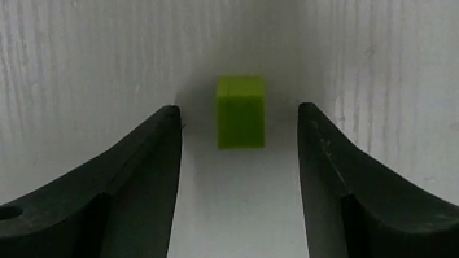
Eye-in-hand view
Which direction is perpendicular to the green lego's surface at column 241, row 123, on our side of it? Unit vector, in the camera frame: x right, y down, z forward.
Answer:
(-0.01, 0.40, -0.92)
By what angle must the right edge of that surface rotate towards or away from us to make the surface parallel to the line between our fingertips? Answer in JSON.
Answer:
{"turn": "towards", "degrees": 3}
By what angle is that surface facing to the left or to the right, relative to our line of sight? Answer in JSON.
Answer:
{"direction": "right", "degrees": 1}
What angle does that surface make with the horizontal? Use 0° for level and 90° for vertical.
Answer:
2°
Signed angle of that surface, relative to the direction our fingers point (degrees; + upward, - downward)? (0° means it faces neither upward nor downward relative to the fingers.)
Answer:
35
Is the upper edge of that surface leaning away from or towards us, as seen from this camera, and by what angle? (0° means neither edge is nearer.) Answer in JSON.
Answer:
{"direction": "towards", "degrees": 23}
